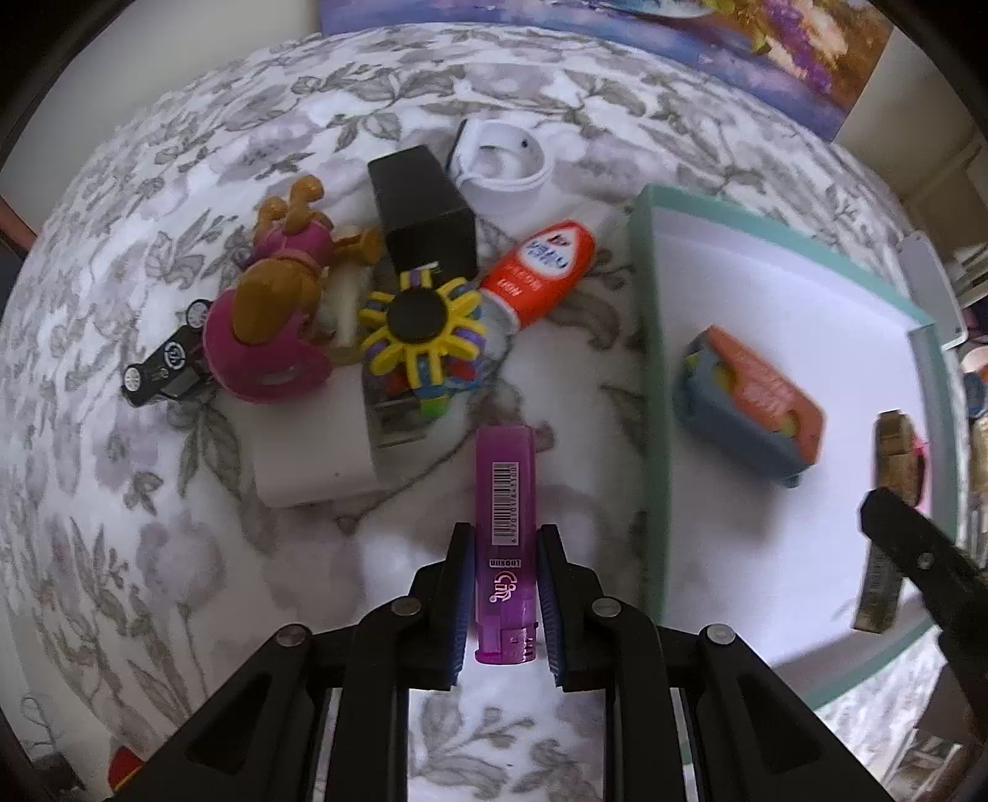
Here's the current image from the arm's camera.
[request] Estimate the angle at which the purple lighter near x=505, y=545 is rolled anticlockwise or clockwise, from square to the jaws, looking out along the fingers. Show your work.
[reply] Ends: upper x=504, y=425; lower x=506, y=664
Axis, lower to upper (right, down, forward): [-0.01, -0.97, 0.26]
Fingers: [0.01, -0.18, 0.98]
Result: Anticlockwise by 1°.
